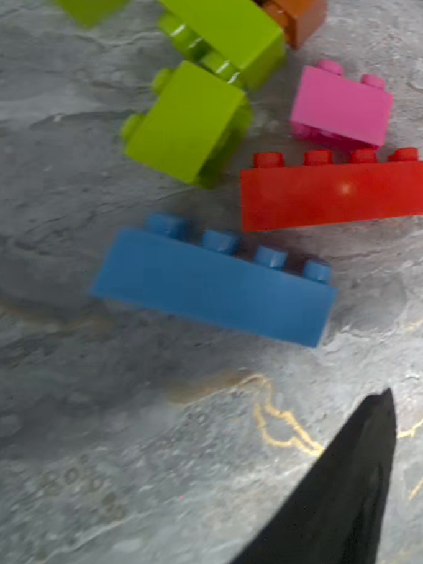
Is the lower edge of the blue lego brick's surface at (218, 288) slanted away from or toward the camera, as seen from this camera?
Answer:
away from the camera
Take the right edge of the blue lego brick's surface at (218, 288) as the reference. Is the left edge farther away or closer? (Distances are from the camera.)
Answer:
farther away
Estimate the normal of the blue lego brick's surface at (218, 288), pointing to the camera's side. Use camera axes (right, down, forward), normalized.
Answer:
(-0.17, 0.13, -0.98)
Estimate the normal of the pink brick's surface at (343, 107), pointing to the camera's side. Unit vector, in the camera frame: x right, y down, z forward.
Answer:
(-0.18, 0.10, -0.98)
